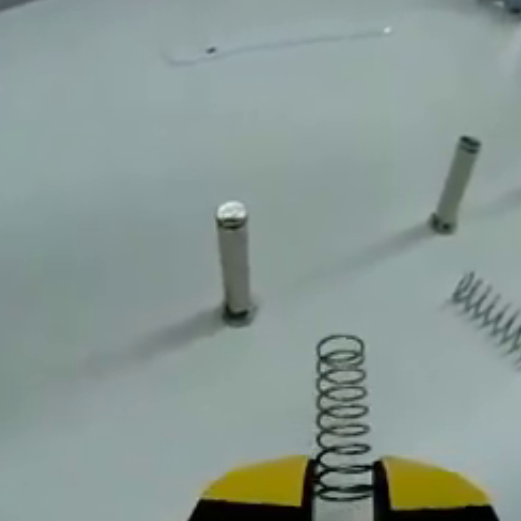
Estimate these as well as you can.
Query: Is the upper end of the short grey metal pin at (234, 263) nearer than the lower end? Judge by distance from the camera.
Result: Yes.
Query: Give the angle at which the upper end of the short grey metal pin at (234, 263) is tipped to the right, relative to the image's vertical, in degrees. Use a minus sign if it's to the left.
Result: -4
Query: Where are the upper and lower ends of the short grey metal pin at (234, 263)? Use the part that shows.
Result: (230, 201) and (240, 325)
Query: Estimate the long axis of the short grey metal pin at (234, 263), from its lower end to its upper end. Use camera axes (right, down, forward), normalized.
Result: x=-0.01, y=-0.70, z=-0.72
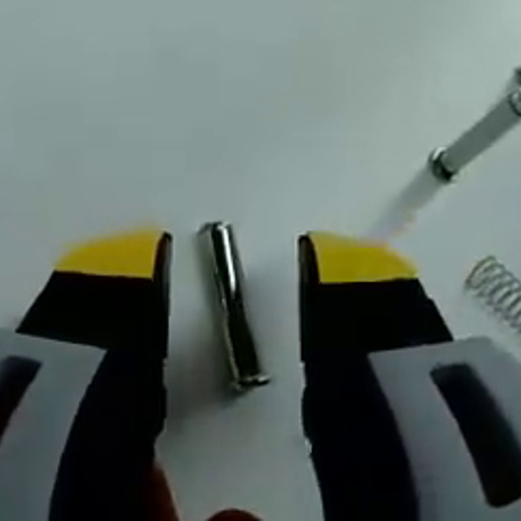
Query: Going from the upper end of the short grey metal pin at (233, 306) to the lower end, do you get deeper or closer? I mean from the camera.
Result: Closer.
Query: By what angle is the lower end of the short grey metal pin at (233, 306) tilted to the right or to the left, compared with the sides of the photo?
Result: To the right by 9 degrees.
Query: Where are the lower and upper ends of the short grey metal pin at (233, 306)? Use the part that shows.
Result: (247, 390) and (219, 221)
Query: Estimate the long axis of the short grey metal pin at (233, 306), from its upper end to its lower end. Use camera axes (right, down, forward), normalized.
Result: x=0.17, y=0.95, z=-0.25
